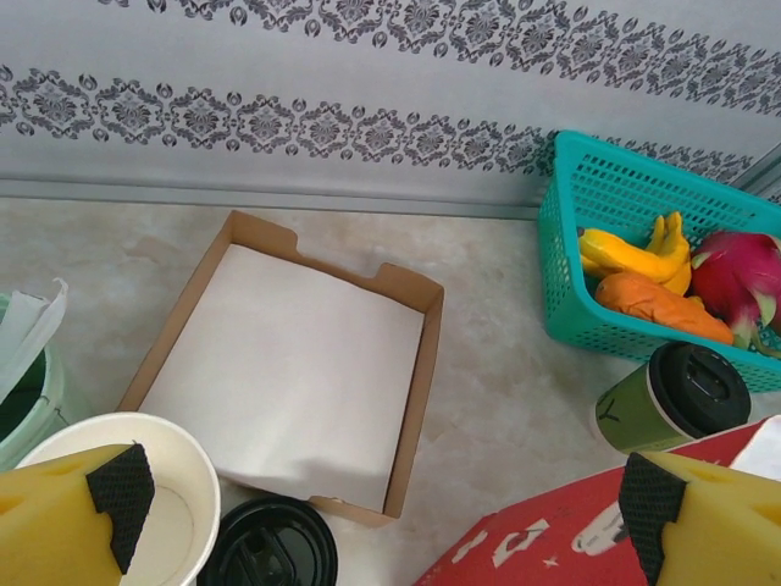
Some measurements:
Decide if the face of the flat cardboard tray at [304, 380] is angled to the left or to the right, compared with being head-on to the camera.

Right

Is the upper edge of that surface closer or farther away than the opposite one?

Farther away

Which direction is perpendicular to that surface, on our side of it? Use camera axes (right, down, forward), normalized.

(0.30, -0.50, -0.81)

